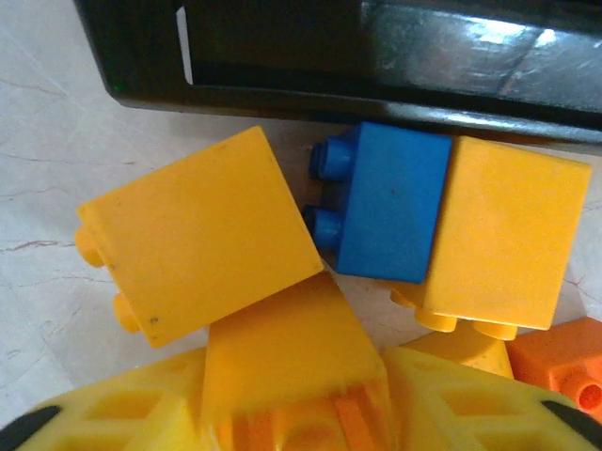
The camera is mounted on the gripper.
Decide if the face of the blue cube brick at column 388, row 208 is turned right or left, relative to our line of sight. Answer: right
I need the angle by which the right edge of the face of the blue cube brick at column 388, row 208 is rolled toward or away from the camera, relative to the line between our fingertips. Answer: 5 deg away from the camera
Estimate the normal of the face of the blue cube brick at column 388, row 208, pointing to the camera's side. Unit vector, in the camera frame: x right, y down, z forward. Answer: x=0.10, y=0.14, z=-0.98
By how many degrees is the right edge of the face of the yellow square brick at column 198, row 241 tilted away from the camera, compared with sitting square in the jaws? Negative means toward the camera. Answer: 5
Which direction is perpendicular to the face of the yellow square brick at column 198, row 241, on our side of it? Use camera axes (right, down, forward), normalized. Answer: x=0.10, y=0.09, z=-0.99
